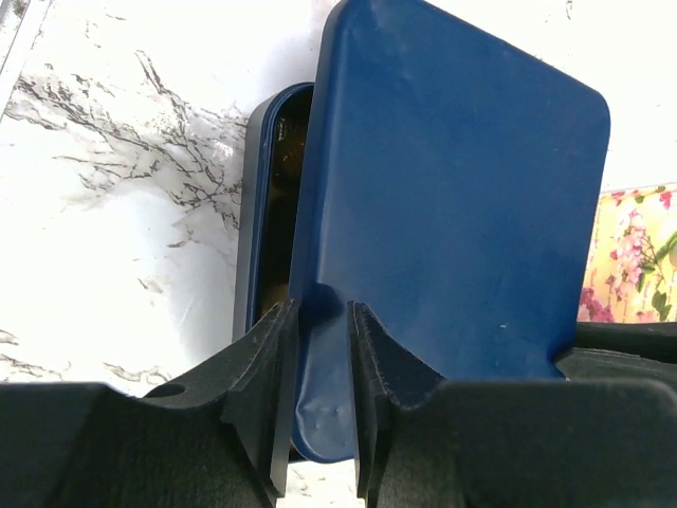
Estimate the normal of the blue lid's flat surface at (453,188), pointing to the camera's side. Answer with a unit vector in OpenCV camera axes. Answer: (0.43, 0.14, -0.89)
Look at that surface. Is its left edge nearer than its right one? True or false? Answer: True.
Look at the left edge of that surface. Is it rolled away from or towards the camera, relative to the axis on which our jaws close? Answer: Towards the camera.
